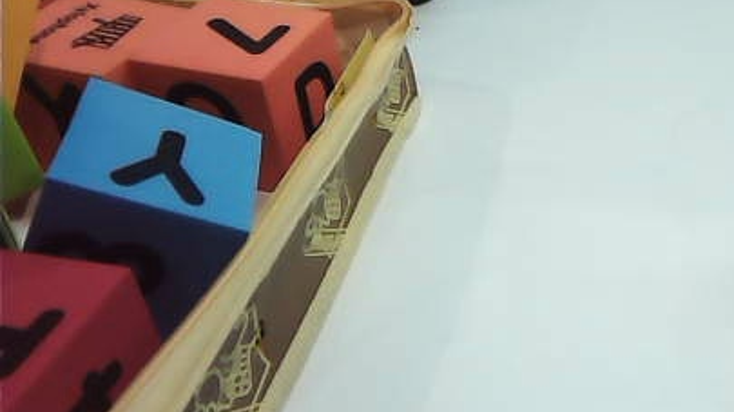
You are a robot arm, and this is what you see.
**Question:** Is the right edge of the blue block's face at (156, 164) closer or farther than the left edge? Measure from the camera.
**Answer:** farther

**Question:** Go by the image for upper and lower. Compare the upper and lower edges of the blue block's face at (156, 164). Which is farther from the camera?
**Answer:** upper

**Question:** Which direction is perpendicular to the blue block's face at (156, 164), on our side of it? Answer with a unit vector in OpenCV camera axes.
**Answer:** [0.37, -0.72, -0.58]

